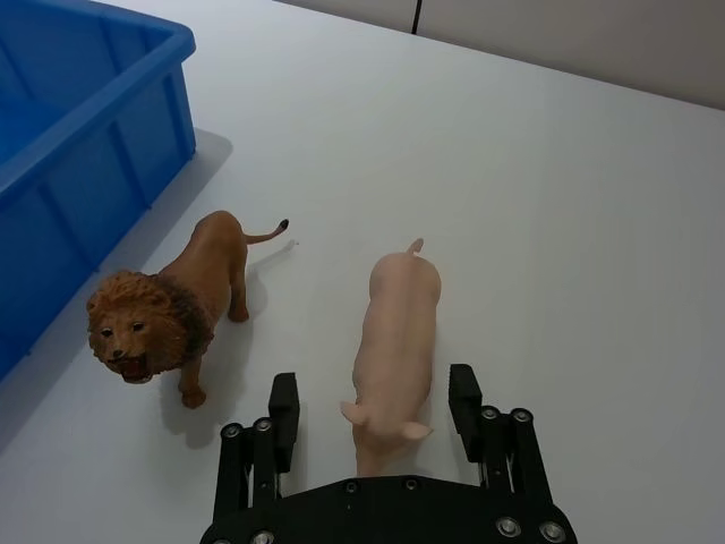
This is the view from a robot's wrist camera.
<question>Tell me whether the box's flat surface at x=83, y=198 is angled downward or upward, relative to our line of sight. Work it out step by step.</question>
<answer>Normal (right, down, forward): x=0.95, y=0.30, z=-0.02
Result: down</answer>
